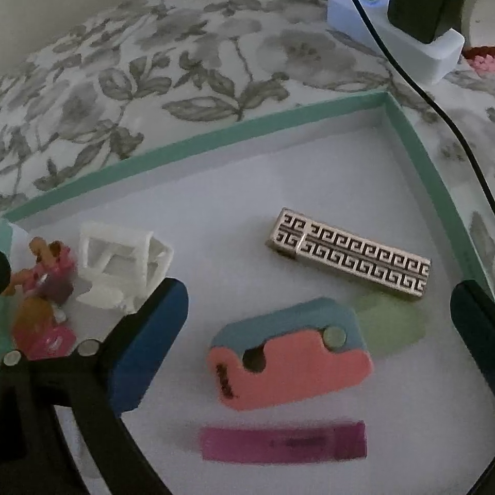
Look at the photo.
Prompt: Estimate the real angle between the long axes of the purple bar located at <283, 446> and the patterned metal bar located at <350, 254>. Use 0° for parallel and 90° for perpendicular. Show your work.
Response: Ends: right <366, 440>; left <199, 441>
Axis, left to right (right, down, forward): [0.97, -0.08, -0.22]
Other ends: right <428, 280>; left <272, 227>
Other axis, left to right: [0.88, 0.35, -0.32]
Result: 26 degrees.

